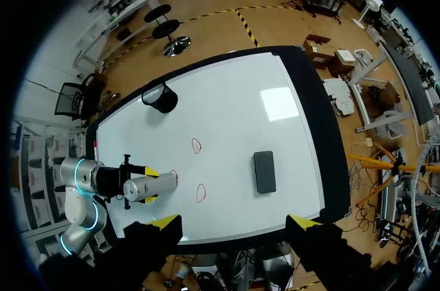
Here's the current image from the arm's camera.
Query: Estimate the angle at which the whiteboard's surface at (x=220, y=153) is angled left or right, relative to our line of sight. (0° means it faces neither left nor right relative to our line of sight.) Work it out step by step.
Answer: Normal (right, down, forward): (-0.18, -0.12, -0.98)
Result: 10° left
